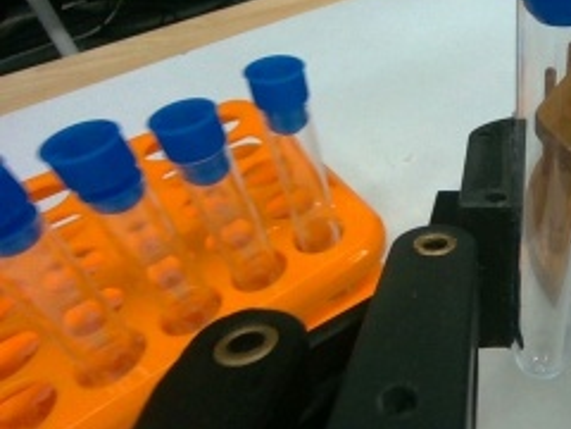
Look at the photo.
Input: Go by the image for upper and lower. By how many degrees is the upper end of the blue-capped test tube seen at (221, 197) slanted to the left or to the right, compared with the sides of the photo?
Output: 26° left
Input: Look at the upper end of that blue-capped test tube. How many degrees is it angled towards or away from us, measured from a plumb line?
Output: 4° towards
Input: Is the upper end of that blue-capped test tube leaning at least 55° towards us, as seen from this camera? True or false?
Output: false
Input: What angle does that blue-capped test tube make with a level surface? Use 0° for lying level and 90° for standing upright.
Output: 86°
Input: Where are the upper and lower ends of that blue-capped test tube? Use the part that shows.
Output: (174, 103) and (265, 287)
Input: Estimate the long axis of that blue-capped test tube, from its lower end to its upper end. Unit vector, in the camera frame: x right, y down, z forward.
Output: (-0.24, -0.63, -0.74)
